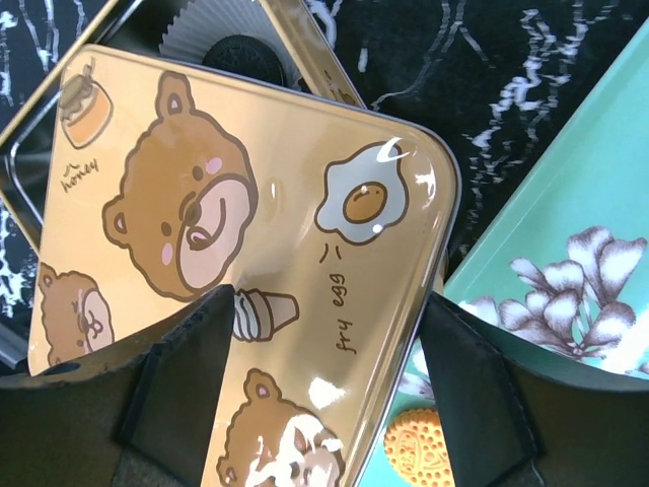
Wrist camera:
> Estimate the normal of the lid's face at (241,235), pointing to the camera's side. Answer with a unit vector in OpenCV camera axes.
(-0.43, 0.07, -0.90)
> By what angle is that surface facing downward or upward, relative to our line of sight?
down by 4 deg
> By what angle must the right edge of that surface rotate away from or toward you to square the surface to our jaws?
turn it away from me by 25 deg
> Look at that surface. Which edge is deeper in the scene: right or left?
left
